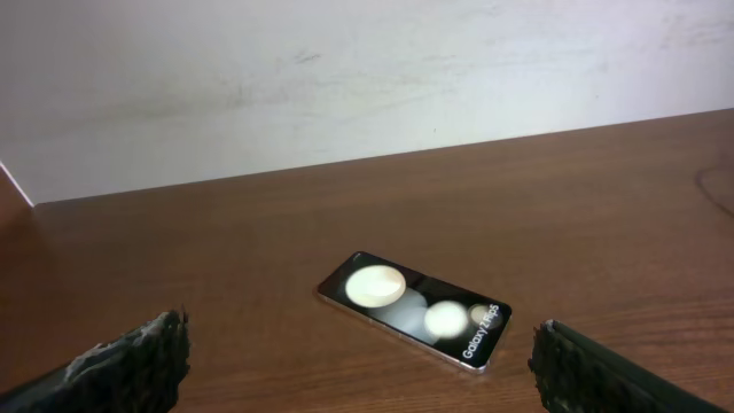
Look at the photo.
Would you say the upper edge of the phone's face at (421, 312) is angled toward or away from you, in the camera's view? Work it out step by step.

Normal (right, down, forward): [-0.14, -0.84, -0.52]
Result: Away.

